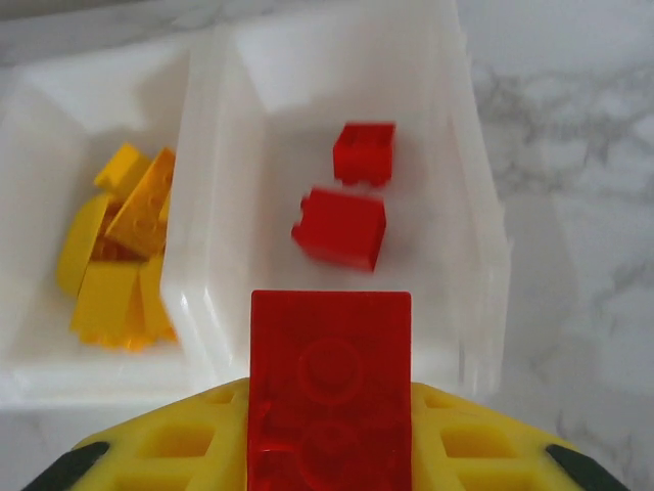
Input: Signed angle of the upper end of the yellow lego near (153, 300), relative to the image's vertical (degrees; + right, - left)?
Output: -8
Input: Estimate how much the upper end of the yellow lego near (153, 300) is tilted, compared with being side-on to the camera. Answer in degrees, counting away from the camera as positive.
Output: 20
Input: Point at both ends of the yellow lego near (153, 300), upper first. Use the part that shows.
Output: (147, 257) and (158, 343)
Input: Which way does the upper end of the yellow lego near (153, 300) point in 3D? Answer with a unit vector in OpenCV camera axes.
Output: x=-0.28, y=-0.88, z=0.38
